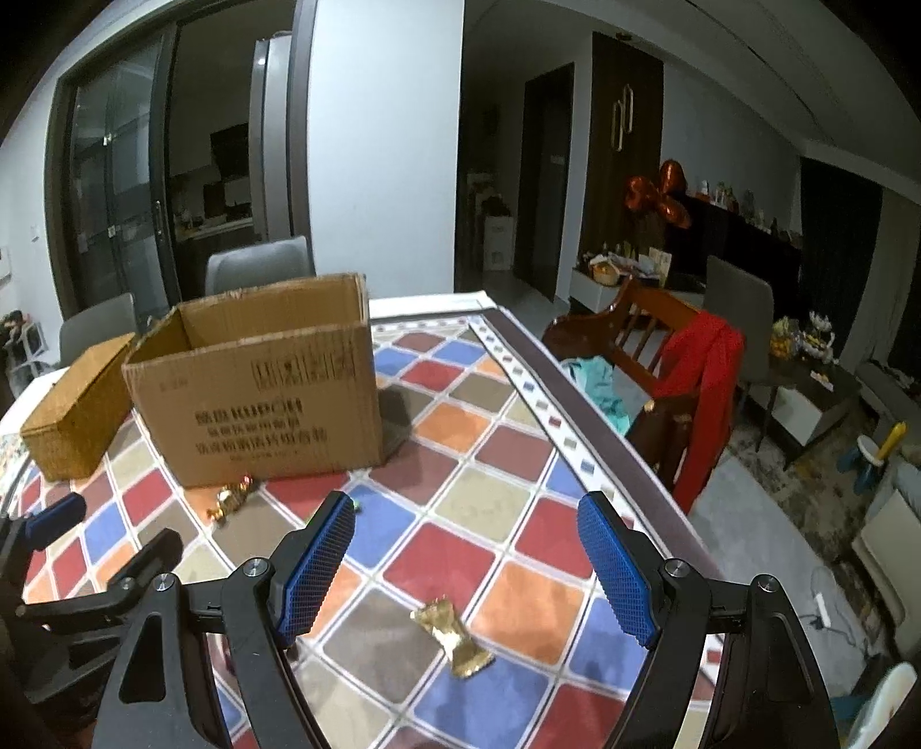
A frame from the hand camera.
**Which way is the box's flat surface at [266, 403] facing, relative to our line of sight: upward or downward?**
downward

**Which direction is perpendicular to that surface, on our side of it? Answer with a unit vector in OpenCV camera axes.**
(0.26, 0.53, -0.80)

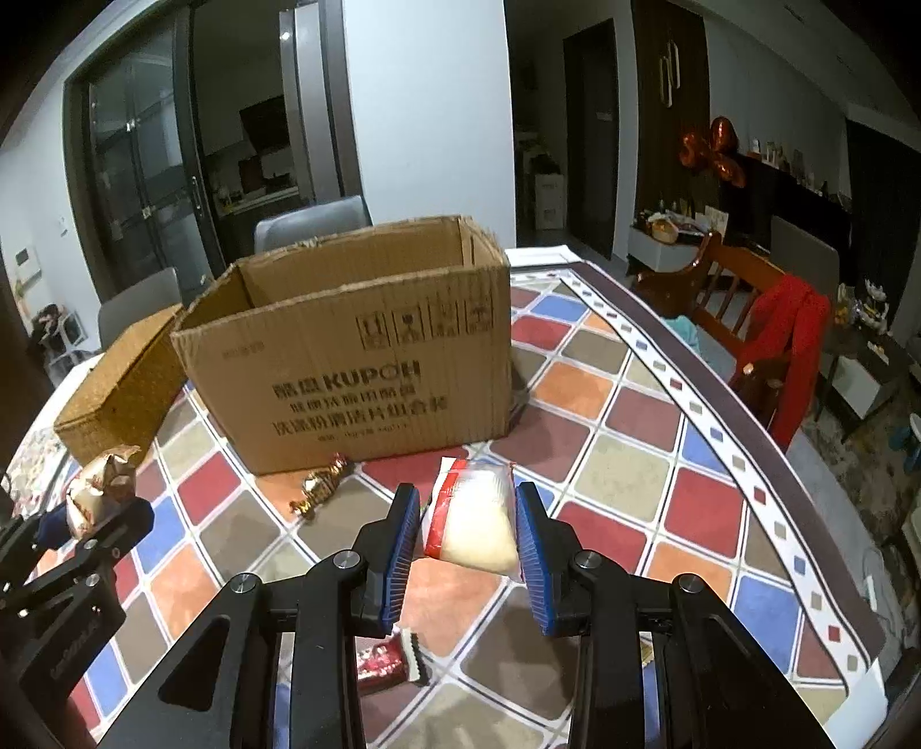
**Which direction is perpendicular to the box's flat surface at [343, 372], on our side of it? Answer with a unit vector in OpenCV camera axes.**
(0.16, 0.61, -0.77)

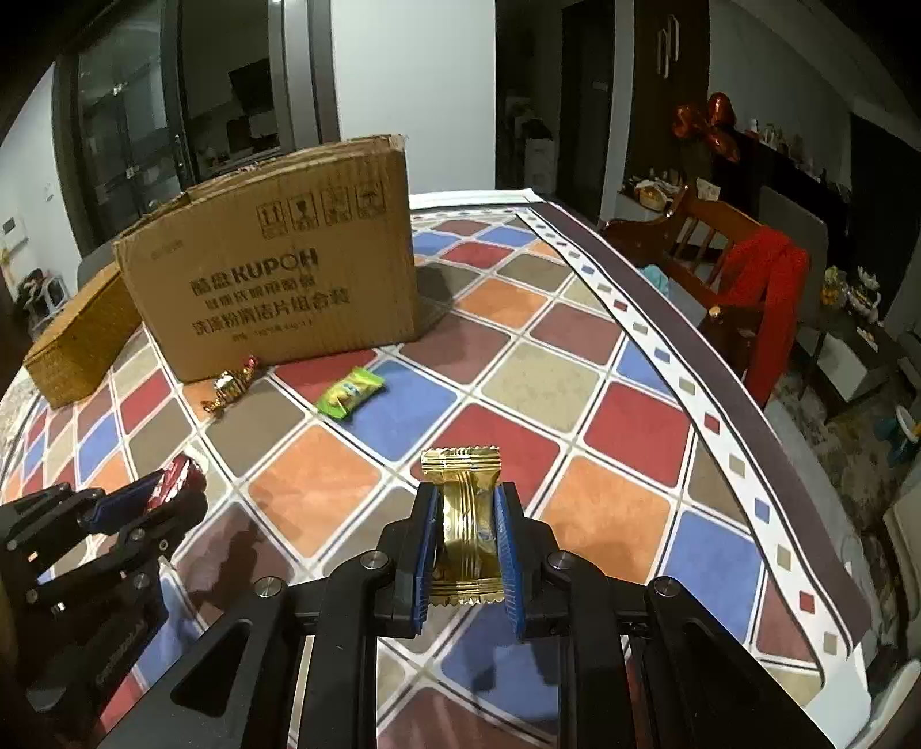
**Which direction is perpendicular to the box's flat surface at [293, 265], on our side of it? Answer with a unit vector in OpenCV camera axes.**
(0.17, 0.69, -0.70)

